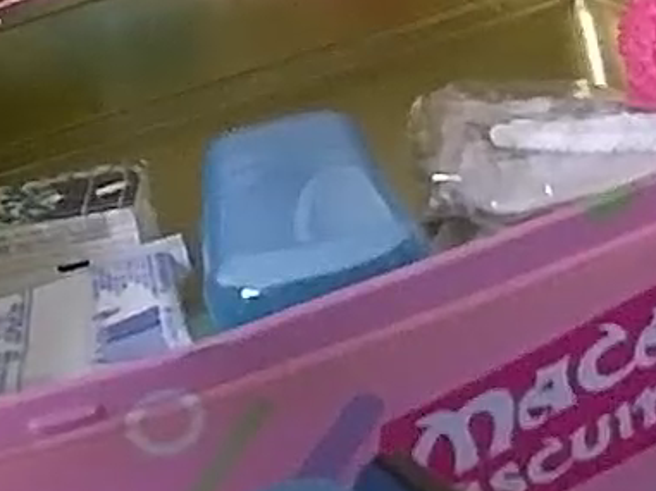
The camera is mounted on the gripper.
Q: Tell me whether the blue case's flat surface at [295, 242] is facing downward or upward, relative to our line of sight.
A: upward
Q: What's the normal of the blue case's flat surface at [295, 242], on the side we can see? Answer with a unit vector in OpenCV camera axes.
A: (-0.24, -0.90, -0.37)
